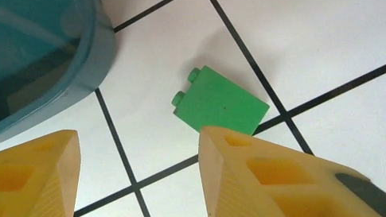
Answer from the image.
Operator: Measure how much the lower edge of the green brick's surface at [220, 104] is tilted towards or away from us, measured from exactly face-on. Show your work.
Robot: Normal (right, down, forward): [-0.13, -0.03, -0.99]
Result: Towards us by 2°.
